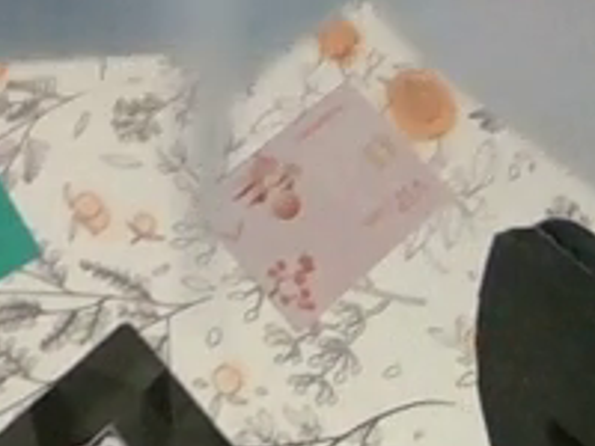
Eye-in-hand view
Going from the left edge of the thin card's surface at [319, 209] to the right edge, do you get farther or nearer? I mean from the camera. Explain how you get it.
Normal (right, down, forward): x=0.39, y=-0.34, z=-0.86
Result: Farther.
